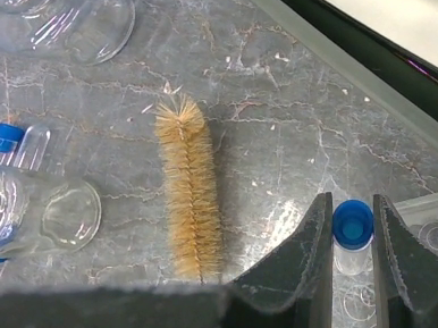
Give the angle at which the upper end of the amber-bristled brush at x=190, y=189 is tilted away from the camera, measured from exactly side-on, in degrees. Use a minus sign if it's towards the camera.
5
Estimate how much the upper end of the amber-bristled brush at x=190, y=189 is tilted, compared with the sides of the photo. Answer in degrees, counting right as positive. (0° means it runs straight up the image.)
-6
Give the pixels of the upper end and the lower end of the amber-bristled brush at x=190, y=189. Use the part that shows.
x=181, y=96 and x=200, y=284
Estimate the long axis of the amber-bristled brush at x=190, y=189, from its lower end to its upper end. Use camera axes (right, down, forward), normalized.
[-0.11, -0.98, 0.14]
